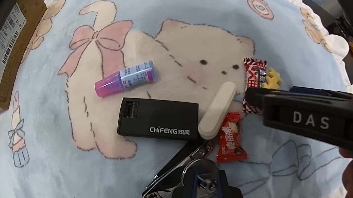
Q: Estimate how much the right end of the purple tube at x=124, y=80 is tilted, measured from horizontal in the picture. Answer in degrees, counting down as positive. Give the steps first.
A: Ends: right x=154, y=70; left x=96, y=92
Result: -21
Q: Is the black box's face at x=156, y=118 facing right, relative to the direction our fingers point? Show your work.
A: Normal (right, down, forward): x=0.07, y=-0.37, z=-0.93
Fingers: x=0.18, y=-0.04, z=0.98
Result: yep
